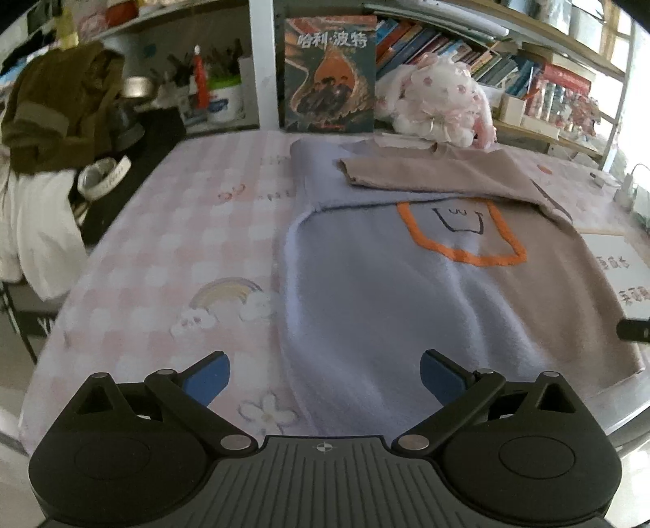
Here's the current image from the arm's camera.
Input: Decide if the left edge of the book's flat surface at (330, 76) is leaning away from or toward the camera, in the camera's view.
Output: Away
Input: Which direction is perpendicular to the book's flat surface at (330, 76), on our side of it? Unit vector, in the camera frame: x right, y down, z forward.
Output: (-0.18, 0.47, -0.86)
